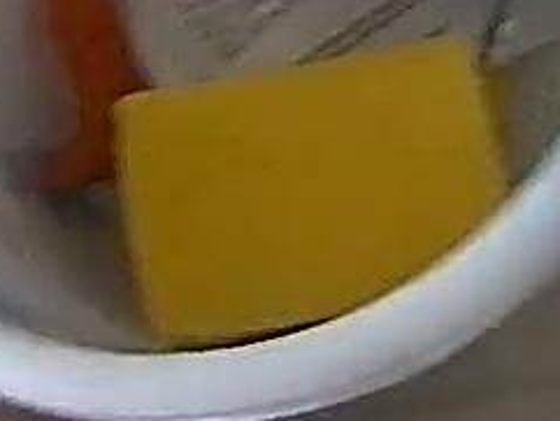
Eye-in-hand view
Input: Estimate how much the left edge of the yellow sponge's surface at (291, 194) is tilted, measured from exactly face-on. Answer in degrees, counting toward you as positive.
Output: -6
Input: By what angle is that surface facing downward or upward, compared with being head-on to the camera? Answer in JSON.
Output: {"direction": "up", "degrees": 10}
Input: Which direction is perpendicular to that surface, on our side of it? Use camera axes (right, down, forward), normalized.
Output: [-0.10, -0.17, -0.98]
